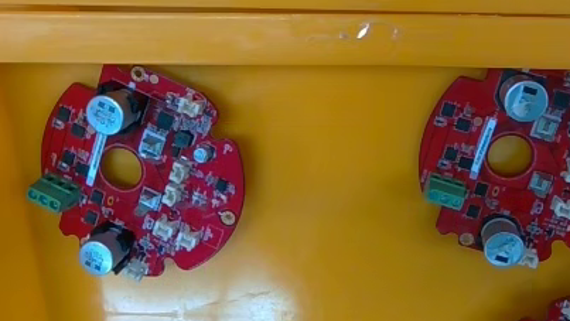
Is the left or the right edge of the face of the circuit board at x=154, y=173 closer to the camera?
the right edge
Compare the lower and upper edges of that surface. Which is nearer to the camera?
the upper edge
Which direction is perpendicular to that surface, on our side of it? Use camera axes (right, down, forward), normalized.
x=-0.23, y=0.31, z=-0.92
